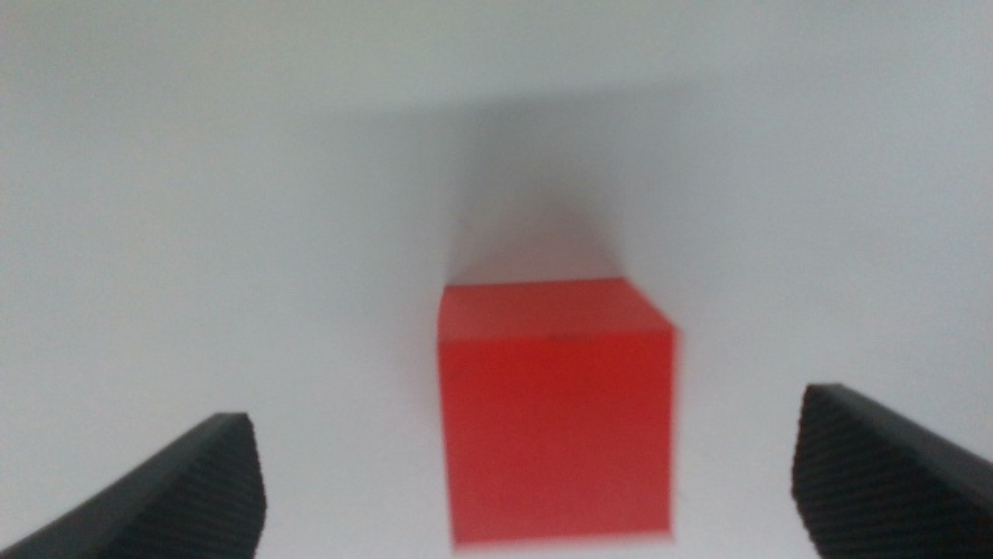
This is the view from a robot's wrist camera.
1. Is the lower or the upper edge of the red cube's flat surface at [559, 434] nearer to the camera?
upper
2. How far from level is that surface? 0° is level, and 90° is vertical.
1 degree
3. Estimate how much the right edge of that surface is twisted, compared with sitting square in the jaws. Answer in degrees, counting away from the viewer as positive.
2
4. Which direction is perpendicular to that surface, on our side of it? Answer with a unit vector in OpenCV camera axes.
(0.04, 0.22, -0.97)
